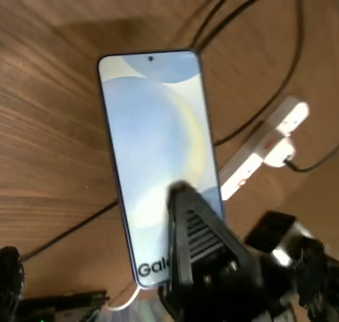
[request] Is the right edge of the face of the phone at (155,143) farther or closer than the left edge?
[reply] Farther
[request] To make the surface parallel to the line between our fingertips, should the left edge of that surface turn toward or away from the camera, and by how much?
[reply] Turn it 20° away from the camera
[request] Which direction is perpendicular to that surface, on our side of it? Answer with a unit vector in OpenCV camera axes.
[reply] [0.35, 0.03, -0.94]
